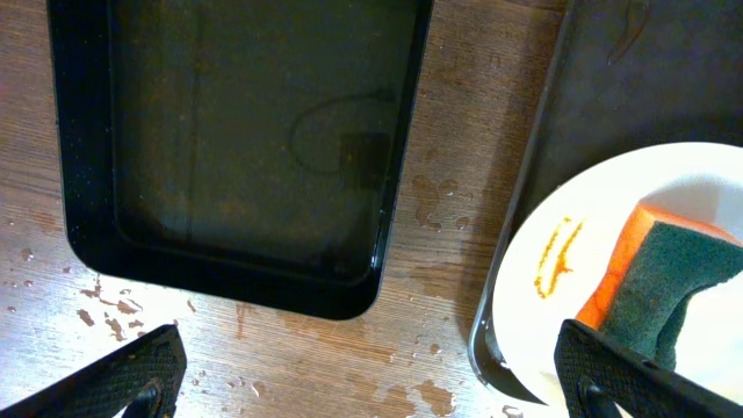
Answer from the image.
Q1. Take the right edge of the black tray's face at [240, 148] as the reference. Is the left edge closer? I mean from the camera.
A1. no

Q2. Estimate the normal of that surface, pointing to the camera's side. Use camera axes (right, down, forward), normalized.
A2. (-0.08, 0.27, -0.96)

